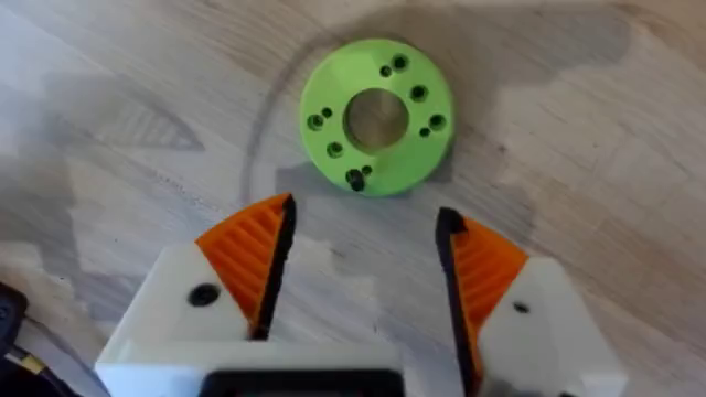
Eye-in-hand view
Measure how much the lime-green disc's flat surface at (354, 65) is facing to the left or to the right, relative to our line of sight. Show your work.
Normal (right, down, forward): (-0.08, 0.32, -0.94)
Result: 5° left

